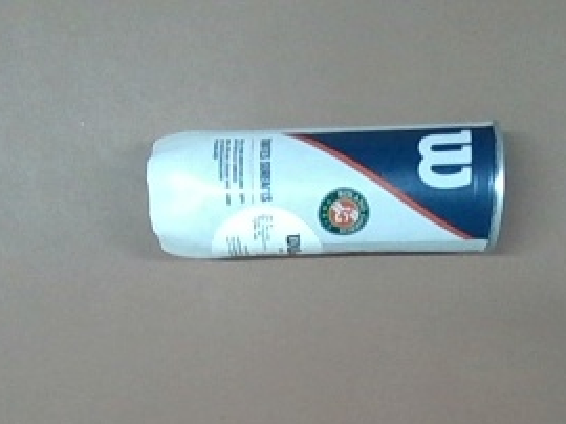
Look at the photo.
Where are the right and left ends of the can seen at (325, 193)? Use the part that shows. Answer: (503, 186) and (149, 201)
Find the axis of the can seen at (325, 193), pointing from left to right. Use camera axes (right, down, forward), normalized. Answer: [0.99, -0.05, -0.09]
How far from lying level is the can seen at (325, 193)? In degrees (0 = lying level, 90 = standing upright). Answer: 1°
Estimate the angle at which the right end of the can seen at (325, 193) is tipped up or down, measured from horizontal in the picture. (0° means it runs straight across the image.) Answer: up by 2°
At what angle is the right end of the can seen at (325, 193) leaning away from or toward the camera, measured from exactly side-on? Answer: toward by 2°
